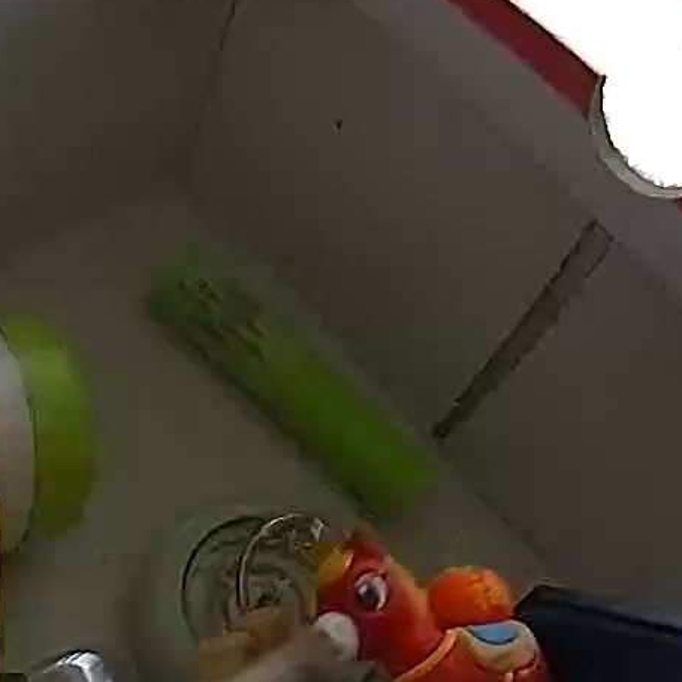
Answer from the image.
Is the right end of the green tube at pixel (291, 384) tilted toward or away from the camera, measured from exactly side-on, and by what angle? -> 6 deg toward
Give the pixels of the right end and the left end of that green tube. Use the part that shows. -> (416, 499) and (163, 273)
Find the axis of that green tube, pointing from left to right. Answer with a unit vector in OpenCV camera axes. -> [0.76, 0.64, -0.09]
